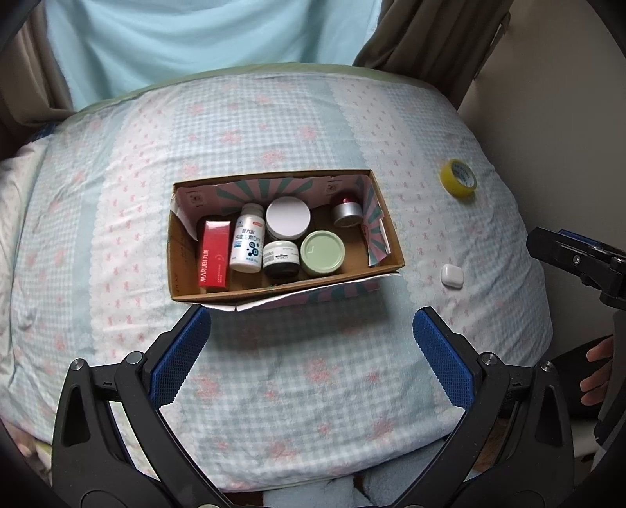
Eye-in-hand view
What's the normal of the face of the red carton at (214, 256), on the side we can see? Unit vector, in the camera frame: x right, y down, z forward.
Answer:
[0.17, -0.33, -0.93]
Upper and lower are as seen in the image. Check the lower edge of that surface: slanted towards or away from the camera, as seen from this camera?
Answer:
towards the camera
